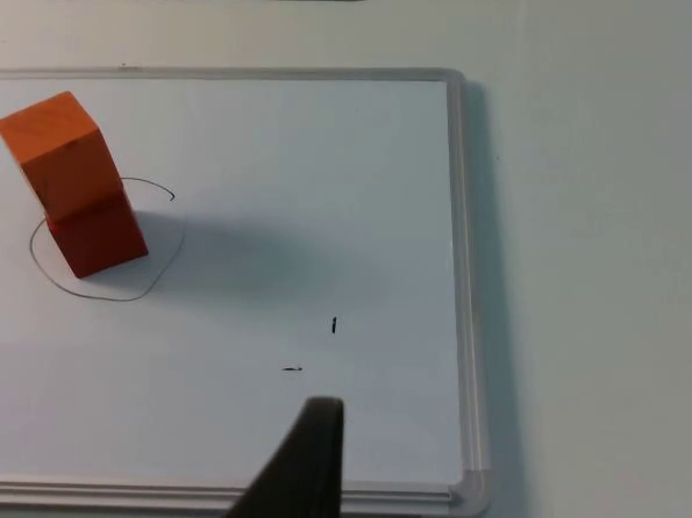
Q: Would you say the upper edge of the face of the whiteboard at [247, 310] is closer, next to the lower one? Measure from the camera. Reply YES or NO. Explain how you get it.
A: Normal (right, down, forward): [-0.06, -0.65, -0.76]
Result: NO
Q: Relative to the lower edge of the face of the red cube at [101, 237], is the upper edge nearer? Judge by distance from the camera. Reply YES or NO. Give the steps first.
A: Normal (right, down, forward): [0.46, 0.64, -0.62]
Result: YES
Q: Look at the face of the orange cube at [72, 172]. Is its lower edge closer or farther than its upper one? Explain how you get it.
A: Normal (right, down, forward): [0.51, 0.59, -0.62]
Result: Farther.
